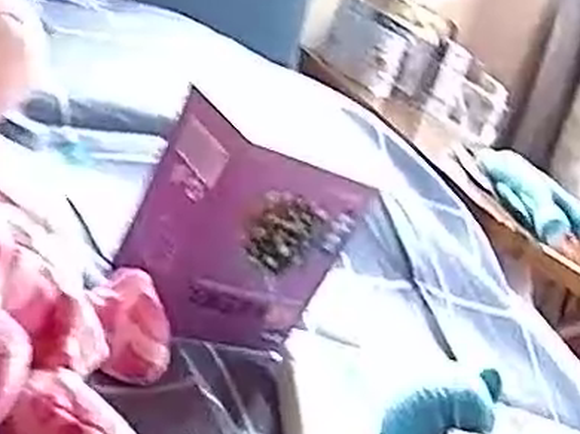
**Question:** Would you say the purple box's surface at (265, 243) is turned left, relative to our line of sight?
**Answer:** No.

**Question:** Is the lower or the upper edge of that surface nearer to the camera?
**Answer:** Upper.

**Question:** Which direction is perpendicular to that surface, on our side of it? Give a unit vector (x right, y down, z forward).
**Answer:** x=0.52, y=0.56, z=-0.65

